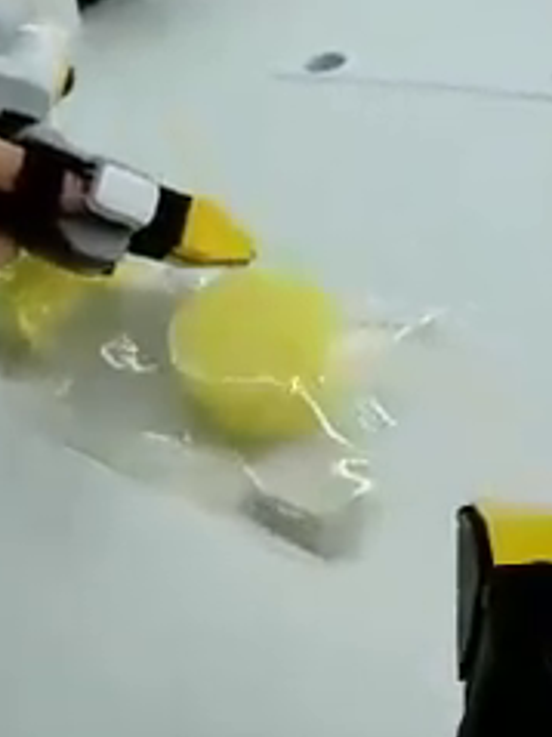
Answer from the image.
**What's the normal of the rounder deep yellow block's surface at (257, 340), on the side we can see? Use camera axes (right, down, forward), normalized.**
[-0.20, -0.61, -0.76]

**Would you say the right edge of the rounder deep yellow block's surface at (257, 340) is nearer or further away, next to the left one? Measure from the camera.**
Nearer

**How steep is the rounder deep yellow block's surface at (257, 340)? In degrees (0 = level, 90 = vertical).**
3°

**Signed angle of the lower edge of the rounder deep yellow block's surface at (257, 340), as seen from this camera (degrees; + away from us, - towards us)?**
-41

